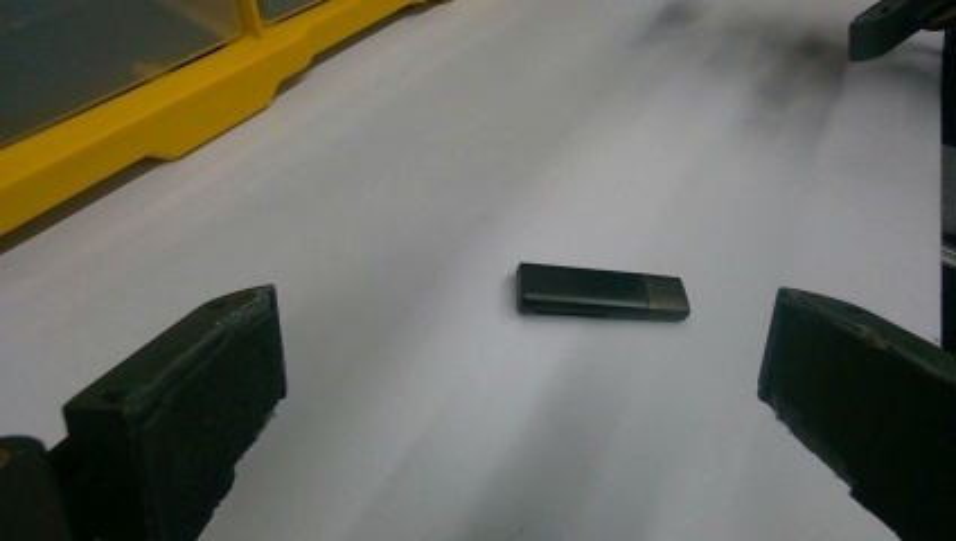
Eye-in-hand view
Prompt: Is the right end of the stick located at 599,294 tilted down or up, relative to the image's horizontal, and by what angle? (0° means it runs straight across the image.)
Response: 5 degrees down.

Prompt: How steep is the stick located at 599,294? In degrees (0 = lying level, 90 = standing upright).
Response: 1 degree.

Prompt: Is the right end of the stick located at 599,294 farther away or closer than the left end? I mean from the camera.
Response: Farther away.

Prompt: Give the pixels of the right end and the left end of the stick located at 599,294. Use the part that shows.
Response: 689,303 and 515,286

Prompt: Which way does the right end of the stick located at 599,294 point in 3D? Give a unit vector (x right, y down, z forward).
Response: [0.99, 0.10, 0.10]

